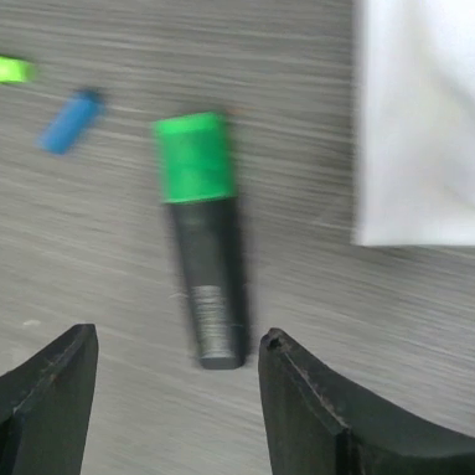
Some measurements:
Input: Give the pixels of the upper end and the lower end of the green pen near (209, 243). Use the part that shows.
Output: (186, 115) and (232, 368)
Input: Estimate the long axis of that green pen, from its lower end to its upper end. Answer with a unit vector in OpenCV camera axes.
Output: [-0.16, -0.96, -0.21]
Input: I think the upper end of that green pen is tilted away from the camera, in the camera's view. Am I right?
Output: No
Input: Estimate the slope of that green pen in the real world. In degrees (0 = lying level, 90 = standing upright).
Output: 4 degrees
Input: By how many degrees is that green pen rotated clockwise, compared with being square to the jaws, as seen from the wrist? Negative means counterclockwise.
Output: -13
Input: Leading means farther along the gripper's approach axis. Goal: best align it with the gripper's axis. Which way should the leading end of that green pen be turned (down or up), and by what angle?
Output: Turn it 55 degrees down
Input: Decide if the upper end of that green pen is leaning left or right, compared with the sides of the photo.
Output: Left
